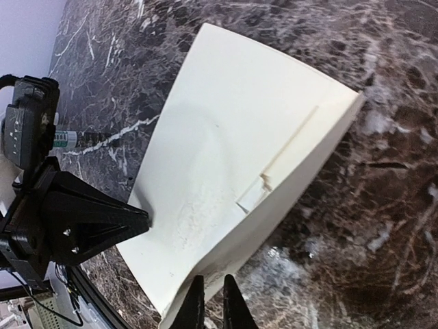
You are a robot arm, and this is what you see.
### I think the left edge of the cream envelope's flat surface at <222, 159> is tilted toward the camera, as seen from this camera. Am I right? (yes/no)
No

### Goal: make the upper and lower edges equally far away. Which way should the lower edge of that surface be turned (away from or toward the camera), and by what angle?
Turn it 1 deg away from the camera

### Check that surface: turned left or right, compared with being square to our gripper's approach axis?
Left

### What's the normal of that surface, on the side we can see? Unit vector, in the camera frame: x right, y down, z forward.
(-0.61, 0.01, -0.79)

